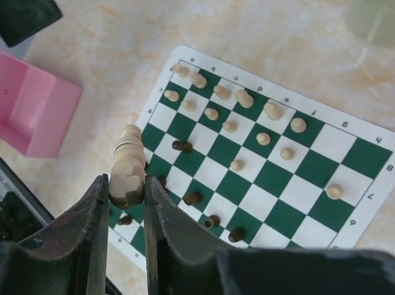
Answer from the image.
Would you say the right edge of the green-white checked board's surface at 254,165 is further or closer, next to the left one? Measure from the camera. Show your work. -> Normal (right, down, forward): x=-0.32, y=-0.07, z=-0.94
Result: closer
